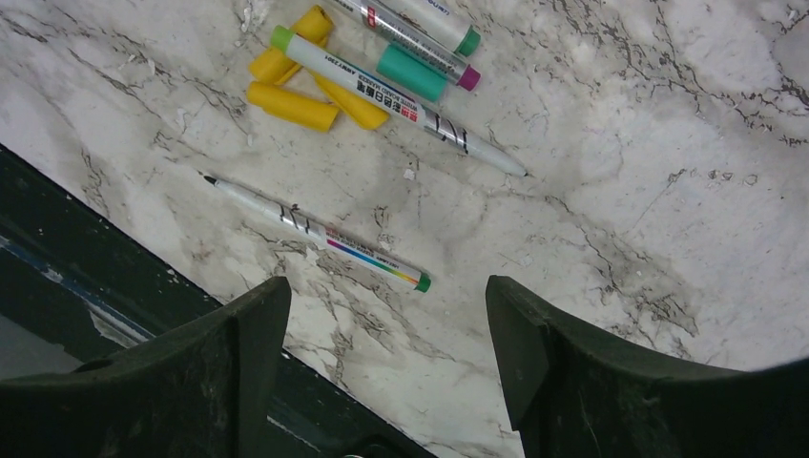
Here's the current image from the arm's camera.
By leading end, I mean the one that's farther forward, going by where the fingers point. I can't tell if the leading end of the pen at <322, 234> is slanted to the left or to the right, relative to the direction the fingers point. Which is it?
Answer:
to the left
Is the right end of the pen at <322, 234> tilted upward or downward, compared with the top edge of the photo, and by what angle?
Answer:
26 degrees downward
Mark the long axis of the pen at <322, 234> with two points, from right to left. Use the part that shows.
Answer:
<429, 286> and <204, 176>
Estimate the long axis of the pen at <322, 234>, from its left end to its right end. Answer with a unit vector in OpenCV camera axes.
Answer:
(0.88, 0.45, 0.15)
